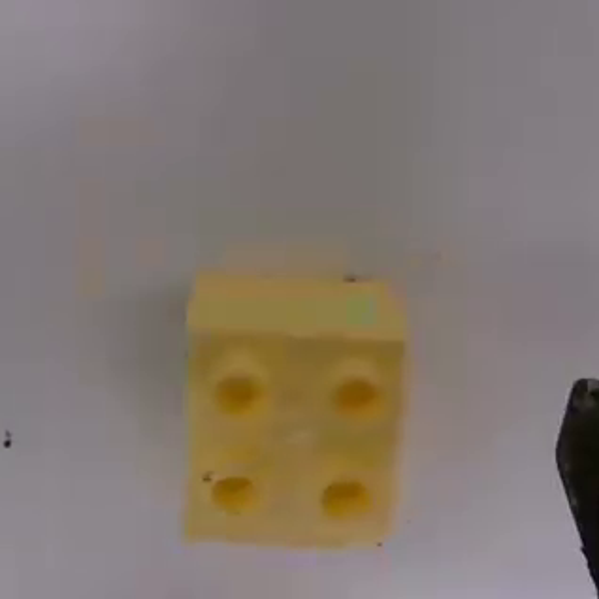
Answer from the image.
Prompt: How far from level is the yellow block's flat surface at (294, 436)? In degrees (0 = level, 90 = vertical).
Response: 2°

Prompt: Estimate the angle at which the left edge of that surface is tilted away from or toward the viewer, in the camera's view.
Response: 4° toward the viewer

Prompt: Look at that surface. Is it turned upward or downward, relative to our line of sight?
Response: downward

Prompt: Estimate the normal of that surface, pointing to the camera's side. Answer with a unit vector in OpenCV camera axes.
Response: [0.08, 0.43, -0.90]

